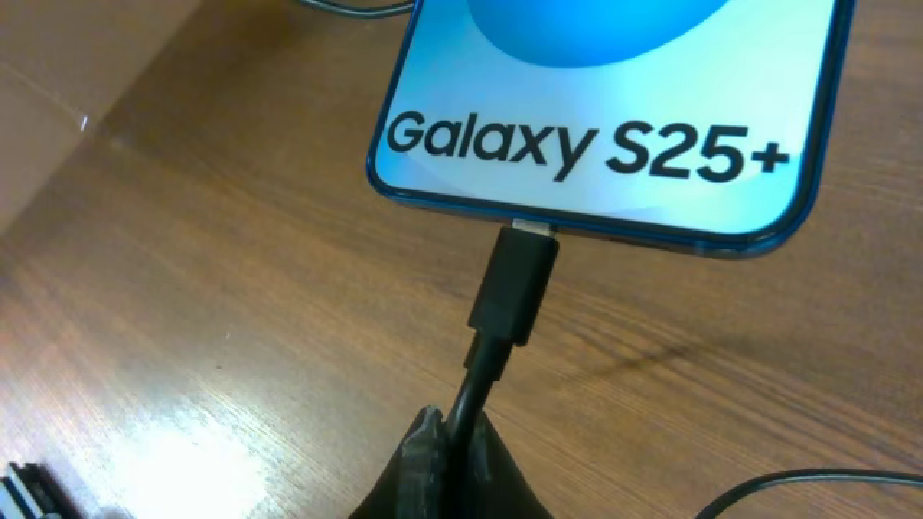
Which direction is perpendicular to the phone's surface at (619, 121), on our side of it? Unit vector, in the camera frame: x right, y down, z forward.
[-0.40, -0.21, -0.89]
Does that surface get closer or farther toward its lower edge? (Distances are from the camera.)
closer
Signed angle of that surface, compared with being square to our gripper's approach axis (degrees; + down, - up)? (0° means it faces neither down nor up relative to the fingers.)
-38
